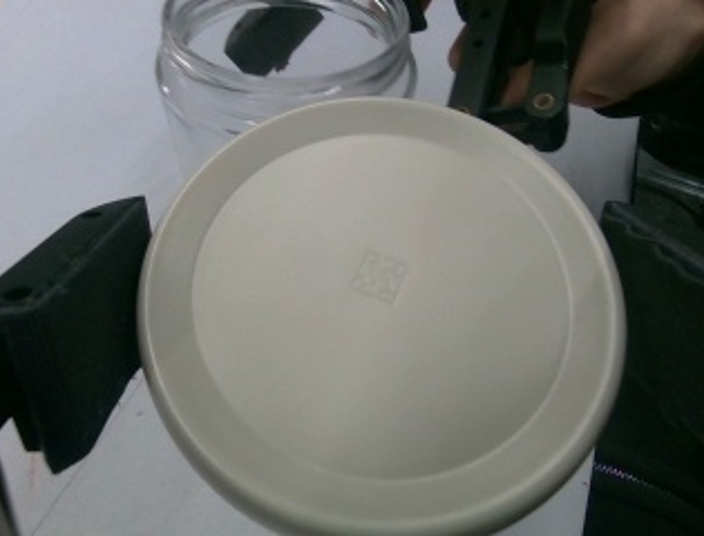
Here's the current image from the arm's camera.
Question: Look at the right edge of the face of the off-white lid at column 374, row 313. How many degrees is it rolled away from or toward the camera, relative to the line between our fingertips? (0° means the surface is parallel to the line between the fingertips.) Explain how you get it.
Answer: Normal (right, down, forward): [-0.01, -0.38, -0.93]
Line between the fingertips: [1.00, 0.00, 0.02]
Result: 1 degree toward.

